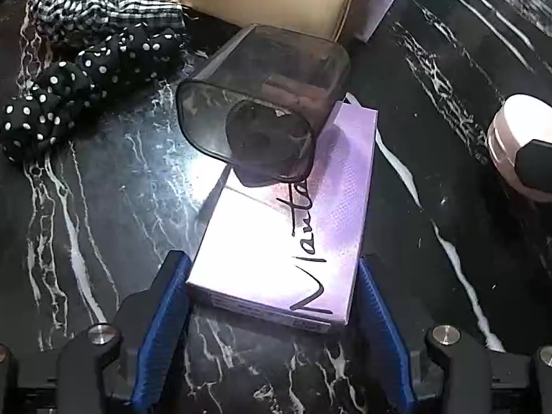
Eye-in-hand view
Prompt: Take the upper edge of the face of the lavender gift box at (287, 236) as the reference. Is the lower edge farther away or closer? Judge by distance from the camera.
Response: closer

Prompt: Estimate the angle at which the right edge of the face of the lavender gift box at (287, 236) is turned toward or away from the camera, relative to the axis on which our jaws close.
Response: away by 2 degrees

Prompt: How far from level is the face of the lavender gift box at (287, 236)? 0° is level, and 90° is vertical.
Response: 2 degrees

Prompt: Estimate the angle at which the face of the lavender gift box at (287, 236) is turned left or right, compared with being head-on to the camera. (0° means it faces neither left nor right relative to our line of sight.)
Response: right by 6 degrees

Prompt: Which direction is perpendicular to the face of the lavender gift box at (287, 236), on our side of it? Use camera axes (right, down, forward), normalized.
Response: [0.06, -0.47, -0.88]

